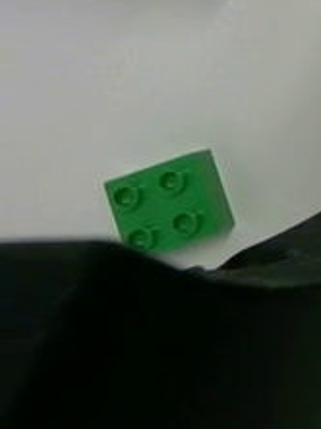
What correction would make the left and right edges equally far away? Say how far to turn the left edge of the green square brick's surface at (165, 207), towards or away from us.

turn it towards us by 20°

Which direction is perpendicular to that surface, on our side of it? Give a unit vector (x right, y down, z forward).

(-0.34, 0.14, -0.93)

